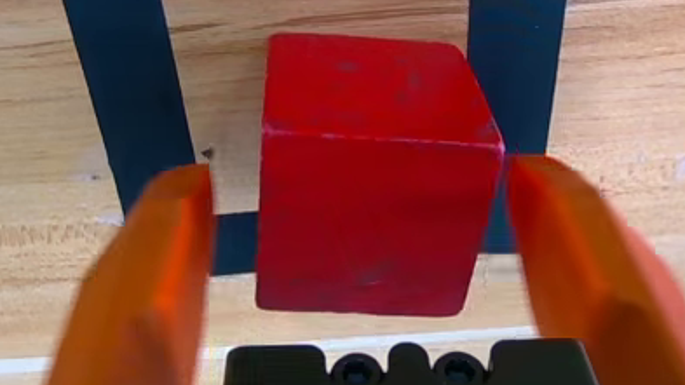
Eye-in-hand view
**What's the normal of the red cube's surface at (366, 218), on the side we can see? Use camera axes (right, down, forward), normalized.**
[0.03, 0.56, -0.83]

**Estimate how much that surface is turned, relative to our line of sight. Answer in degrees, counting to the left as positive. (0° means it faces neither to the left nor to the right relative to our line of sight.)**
-4

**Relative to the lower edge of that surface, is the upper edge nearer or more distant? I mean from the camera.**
nearer

